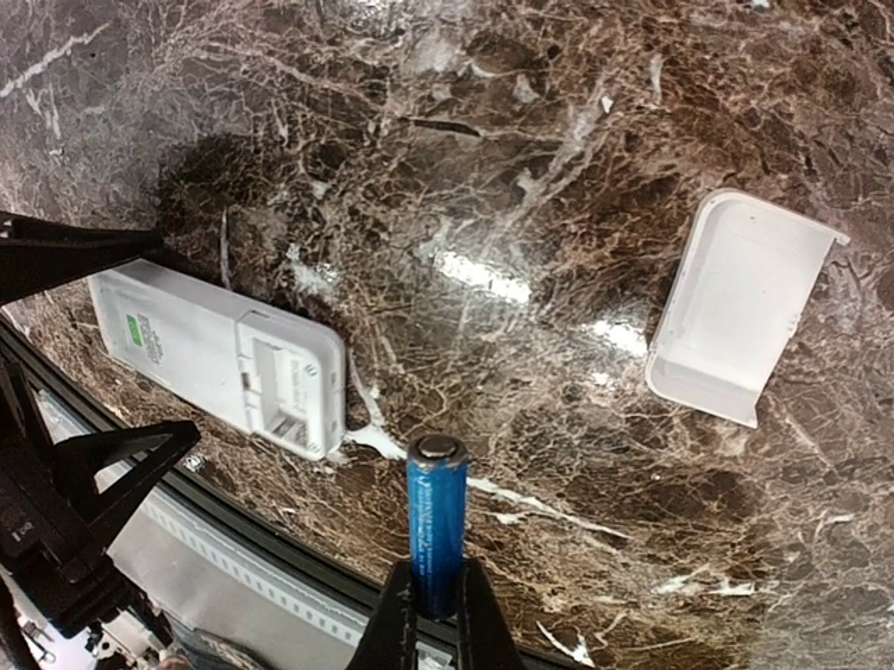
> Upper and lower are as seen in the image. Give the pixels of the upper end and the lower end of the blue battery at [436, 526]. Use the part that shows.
[436, 434] and [435, 618]
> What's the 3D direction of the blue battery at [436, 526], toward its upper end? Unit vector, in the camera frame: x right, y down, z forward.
(0.01, -0.95, -0.30)
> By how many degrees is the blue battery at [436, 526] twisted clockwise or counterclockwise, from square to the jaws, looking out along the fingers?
1° clockwise
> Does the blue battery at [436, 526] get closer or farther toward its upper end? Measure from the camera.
Closer
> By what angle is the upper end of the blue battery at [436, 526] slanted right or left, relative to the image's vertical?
0°
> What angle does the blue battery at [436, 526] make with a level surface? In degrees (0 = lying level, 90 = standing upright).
12°
